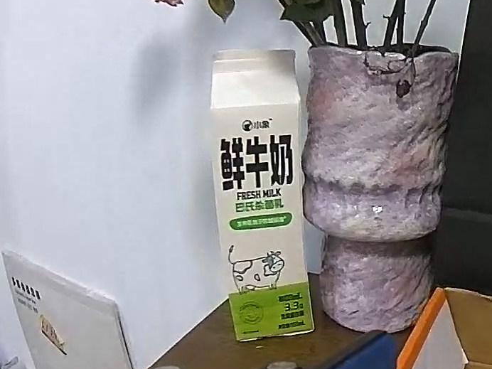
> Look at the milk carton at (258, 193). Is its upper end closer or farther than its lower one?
Closer
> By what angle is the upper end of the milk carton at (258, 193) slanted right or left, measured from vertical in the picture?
3° left
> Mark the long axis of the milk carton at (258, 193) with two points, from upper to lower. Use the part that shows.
(258, 49) and (274, 337)
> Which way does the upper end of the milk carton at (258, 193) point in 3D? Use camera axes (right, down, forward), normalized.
x=-0.06, y=-0.97, z=-0.25
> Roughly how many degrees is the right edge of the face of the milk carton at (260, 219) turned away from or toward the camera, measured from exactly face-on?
4° away
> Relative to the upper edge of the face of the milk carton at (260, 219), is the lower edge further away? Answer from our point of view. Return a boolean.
True
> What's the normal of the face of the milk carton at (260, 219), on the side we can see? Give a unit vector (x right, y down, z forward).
x=0.04, y=0.27, z=-0.96
